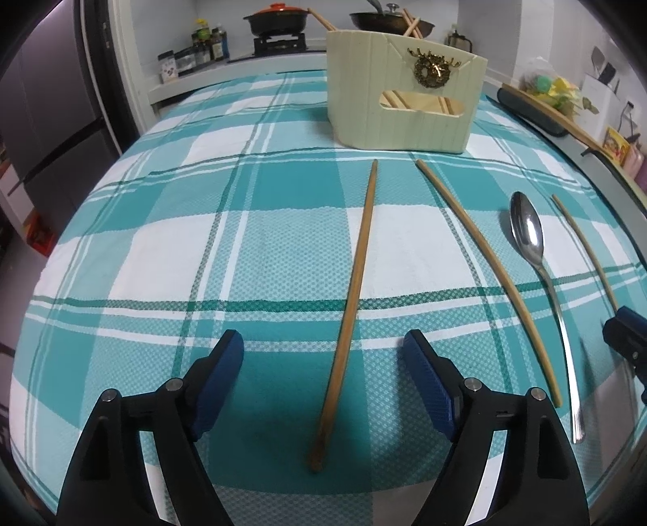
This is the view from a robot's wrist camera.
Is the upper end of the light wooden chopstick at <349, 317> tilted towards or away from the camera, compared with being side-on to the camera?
away
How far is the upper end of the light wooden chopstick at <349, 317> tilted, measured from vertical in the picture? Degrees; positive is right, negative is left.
11
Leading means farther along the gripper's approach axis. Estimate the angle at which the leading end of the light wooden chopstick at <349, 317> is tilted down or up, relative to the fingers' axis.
39 deg up
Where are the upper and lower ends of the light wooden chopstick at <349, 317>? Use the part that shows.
<374, 159> and <313, 471>
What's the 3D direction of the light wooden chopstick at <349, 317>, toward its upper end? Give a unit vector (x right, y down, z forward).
[0.22, -0.77, 0.59]
